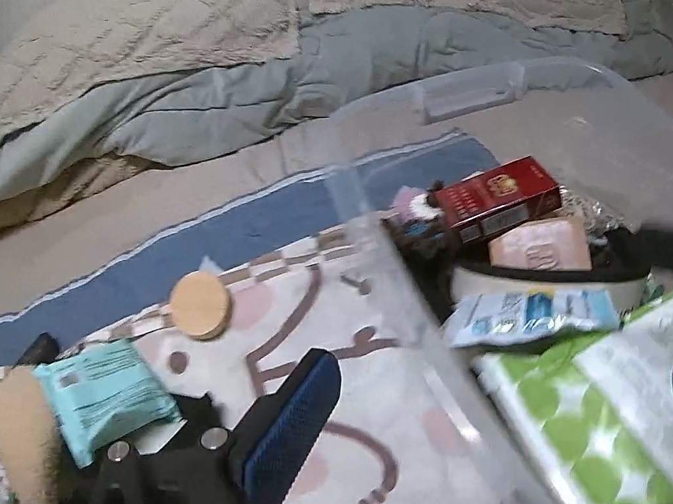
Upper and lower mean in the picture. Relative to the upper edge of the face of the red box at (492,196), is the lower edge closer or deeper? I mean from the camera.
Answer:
Closer
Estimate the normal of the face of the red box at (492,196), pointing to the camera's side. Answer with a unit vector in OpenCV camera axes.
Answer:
[-0.44, -0.69, -0.58]
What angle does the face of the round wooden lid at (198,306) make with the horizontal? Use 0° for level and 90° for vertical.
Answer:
15°
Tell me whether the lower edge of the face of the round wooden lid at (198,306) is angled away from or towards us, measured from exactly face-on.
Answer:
Towards
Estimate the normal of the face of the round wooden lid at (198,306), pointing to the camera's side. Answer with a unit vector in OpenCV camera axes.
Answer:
[0.00, -0.43, -0.90]
